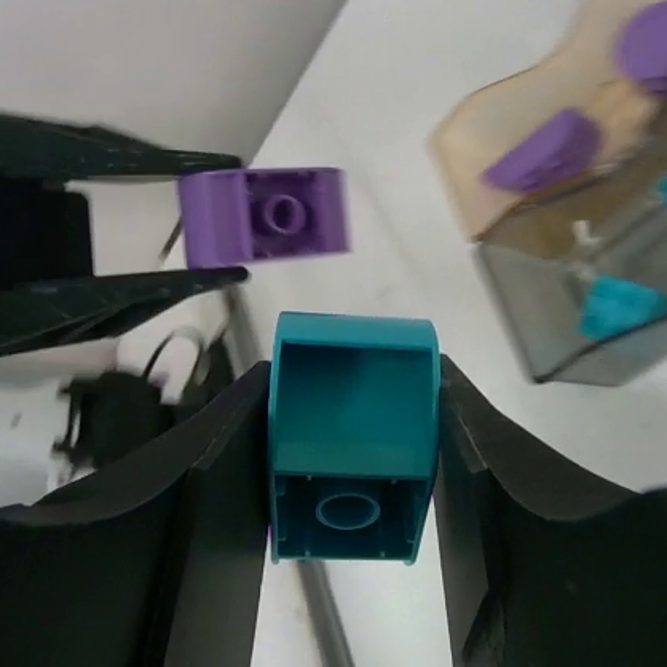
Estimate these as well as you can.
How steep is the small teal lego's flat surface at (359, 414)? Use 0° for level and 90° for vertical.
49 degrees

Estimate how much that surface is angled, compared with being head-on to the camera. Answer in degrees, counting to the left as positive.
3

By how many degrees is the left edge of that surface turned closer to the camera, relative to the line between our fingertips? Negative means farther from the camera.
-1

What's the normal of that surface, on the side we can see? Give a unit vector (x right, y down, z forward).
x=-0.09, y=-0.14, z=-0.99

